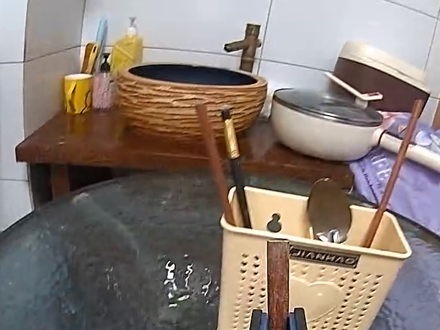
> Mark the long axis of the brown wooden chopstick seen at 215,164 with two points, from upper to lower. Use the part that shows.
200,102 and 231,226
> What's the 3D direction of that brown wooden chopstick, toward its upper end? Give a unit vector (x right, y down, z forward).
[-0.23, -0.92, -0.33]
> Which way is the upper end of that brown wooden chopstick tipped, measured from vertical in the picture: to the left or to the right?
to the left
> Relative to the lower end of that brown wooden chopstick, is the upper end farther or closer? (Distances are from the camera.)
closer
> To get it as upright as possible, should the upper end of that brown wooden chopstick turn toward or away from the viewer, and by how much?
turn it toward the viewer by 2 deg
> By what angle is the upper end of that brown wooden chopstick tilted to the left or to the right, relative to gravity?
to the left by 20 deg
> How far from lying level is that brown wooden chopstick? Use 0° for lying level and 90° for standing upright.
70 deg
